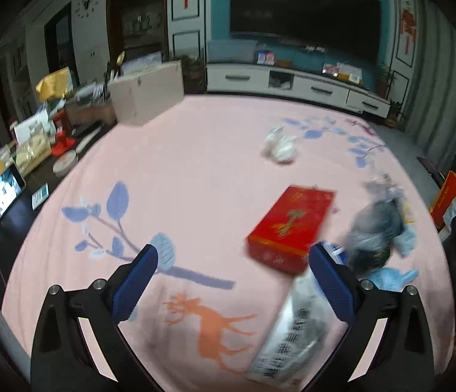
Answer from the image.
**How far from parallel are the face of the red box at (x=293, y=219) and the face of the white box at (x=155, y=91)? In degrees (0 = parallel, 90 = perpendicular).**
78 degrees

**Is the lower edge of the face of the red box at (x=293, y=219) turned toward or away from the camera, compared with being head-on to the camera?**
toward

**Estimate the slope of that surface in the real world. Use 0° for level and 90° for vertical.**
15 degrees

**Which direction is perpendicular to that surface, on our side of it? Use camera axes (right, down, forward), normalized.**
x=-0.16, y=-0.80, z=-0.58

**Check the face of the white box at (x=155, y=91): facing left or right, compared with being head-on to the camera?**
right

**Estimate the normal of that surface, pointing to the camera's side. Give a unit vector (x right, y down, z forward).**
x=0.92, y=0.28, z=-0.27

